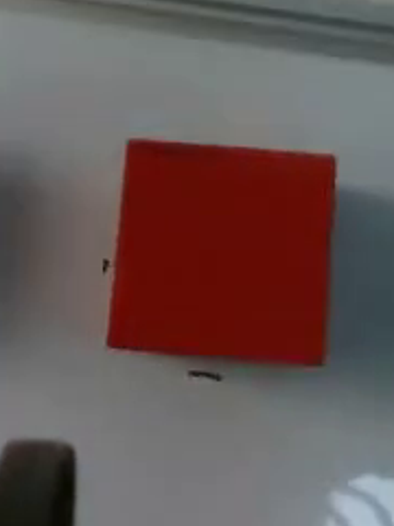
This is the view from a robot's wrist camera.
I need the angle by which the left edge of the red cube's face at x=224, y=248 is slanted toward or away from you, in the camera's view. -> 1° toward
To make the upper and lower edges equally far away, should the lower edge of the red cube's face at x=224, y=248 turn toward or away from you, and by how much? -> turn it 6° away from me
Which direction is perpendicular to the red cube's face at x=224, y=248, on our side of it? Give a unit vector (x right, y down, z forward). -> (-0.01, -0.10, -1.00)
